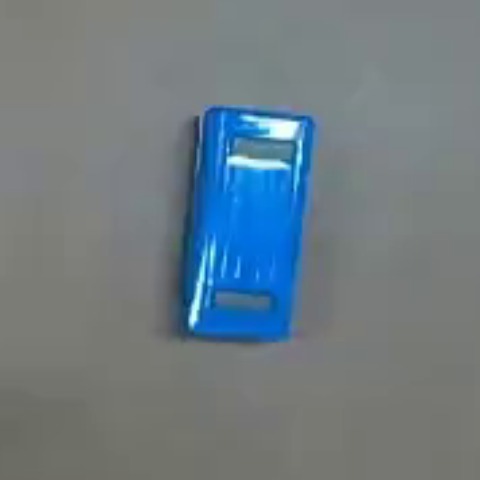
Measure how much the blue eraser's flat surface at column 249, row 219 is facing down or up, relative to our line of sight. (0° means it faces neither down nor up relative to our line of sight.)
0°

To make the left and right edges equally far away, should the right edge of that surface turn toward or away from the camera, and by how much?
turn it 11° toward the camera

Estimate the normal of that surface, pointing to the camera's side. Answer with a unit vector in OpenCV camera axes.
x=0.19, y=0.01, z=-0.98

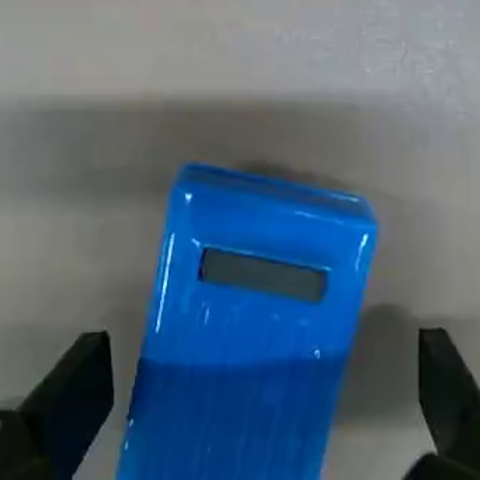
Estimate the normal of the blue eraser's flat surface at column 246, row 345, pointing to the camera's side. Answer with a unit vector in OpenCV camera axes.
x=-0.06, y=0.23, z=-0.97

